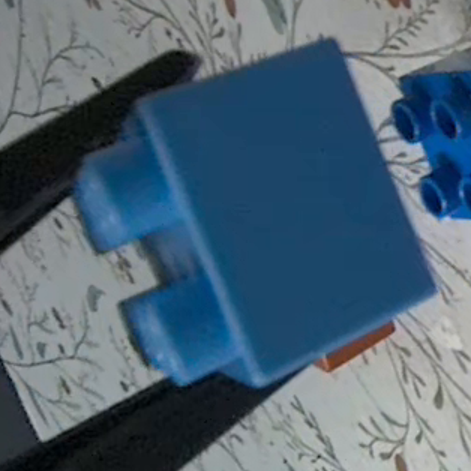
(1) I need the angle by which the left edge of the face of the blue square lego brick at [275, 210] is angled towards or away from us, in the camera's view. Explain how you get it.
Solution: Normal (right, down, forward): (0.06, -0.01, -1.00)
Result: 5 deg towards
